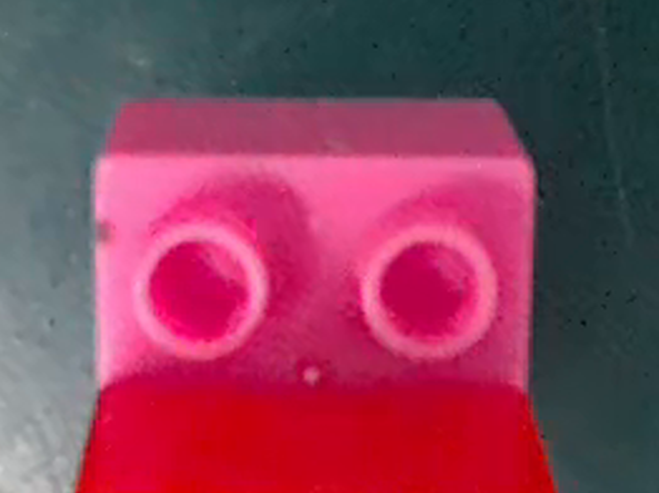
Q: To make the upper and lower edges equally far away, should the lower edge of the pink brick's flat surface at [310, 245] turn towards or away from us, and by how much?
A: turn it 13 degrees towards us
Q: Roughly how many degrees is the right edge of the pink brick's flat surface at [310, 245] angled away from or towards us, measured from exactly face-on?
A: 1 degree away
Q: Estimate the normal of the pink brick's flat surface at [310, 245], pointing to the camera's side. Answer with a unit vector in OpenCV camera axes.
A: x=0.03, y=0.23, z=-0.97
